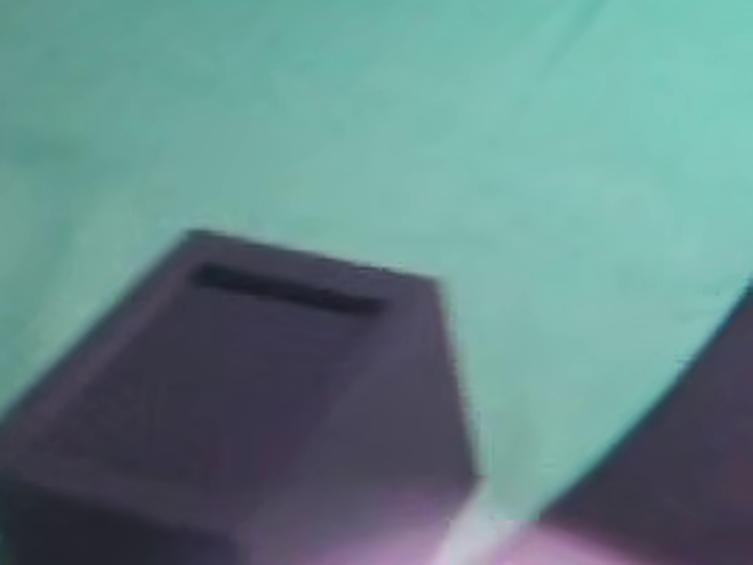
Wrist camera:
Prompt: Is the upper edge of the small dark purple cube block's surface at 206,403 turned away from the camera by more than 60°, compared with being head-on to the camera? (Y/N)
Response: N

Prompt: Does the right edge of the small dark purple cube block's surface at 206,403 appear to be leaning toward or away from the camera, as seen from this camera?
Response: toward the camera

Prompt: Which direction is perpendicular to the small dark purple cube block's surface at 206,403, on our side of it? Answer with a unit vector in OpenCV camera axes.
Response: [-0.21, -0.75, -0.63]

